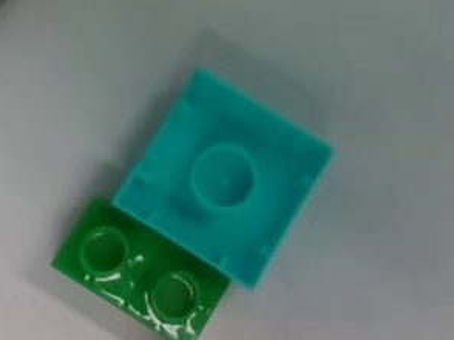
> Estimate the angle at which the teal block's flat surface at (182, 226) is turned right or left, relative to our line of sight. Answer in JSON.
{"direction": "right", "degrees": 7}
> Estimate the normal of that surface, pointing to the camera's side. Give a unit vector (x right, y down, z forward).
x=0.16, y=-0.16, z=-0.97
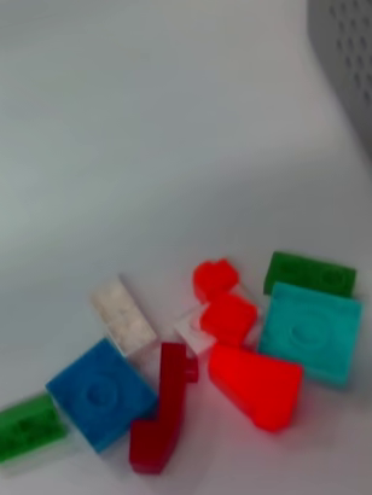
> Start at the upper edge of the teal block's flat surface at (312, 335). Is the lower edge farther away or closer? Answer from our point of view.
closer
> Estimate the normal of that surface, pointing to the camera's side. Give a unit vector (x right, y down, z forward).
x=-0.09, y=-0.47, z=-0.88
